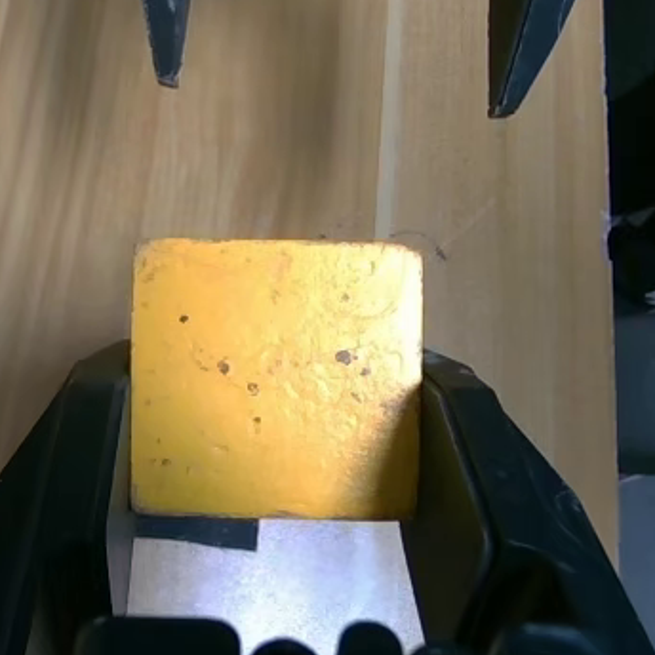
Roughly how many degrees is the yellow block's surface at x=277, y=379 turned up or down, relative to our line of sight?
0°
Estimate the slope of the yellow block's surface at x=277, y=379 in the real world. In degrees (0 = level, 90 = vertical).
15°
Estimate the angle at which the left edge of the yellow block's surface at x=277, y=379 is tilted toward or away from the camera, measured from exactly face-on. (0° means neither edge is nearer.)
Toward the camera by 3°
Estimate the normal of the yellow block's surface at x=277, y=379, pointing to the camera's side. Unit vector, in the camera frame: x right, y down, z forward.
(0.12, -0.08, -0.99)
